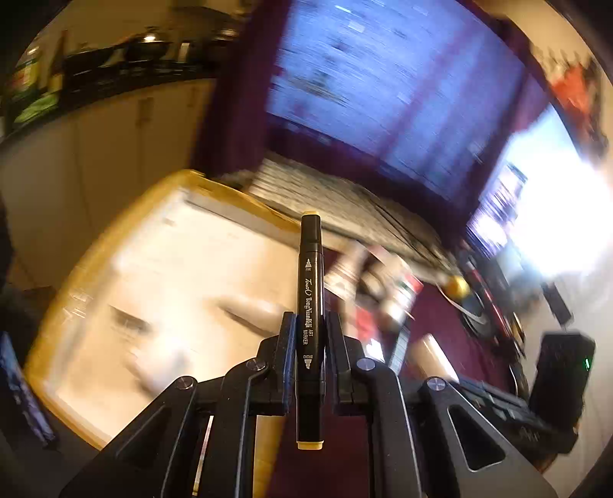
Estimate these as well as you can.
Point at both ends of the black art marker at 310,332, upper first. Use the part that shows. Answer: 311,213 and 309,450
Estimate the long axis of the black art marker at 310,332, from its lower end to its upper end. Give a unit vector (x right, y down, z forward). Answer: (0.02, -0.79, 0.61)
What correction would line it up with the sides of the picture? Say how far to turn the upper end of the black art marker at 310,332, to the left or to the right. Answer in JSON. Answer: {"turn": "left", "degrees": 1}
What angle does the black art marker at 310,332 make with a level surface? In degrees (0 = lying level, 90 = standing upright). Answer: 8 deg.
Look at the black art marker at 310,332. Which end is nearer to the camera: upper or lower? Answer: The lower end.
